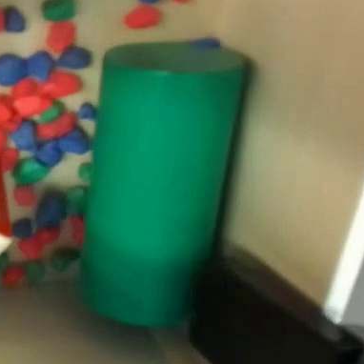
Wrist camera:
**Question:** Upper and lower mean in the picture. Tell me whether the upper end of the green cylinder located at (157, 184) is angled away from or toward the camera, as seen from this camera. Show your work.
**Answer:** Ends: upper (179, 38); lower (136, 326)
Axis, lower to upper (right, down, forward): (0.13, -0.92, -0.37)
Result: toward the camera

